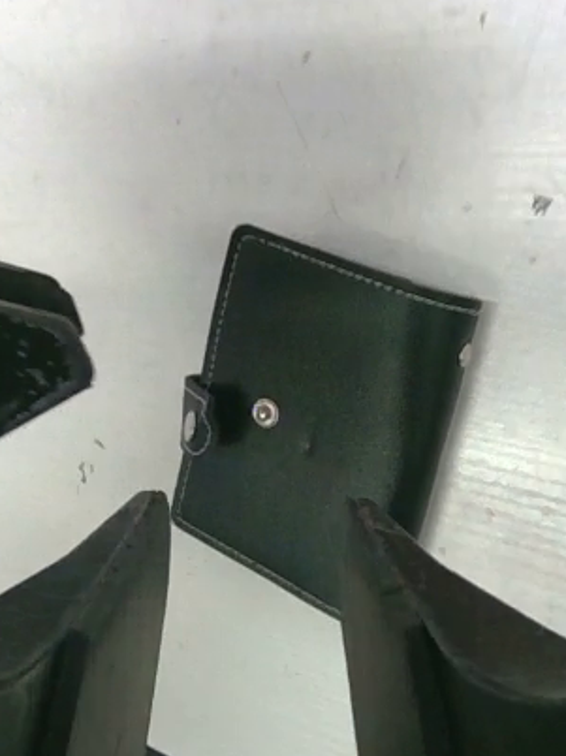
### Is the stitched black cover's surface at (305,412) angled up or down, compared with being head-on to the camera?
down

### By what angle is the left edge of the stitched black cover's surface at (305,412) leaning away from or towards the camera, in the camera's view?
30° away

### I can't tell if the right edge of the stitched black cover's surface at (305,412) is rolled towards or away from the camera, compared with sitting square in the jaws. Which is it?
towards

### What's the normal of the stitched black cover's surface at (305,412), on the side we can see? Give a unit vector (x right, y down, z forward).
x=-0.52, y=0.14, z=-0.84

